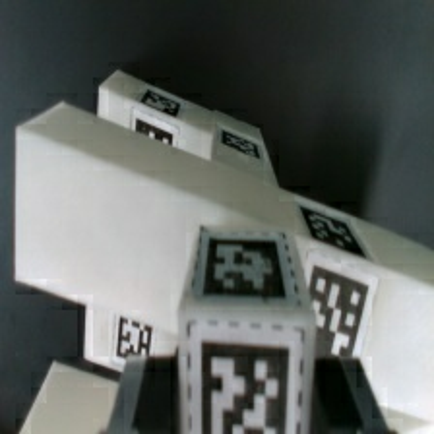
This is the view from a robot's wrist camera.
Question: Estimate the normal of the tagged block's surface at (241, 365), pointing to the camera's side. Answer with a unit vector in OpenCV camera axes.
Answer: [-0.02, 0.26, -0.97]

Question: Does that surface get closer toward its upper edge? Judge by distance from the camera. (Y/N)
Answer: Y

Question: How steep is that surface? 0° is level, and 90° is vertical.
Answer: 6 deg

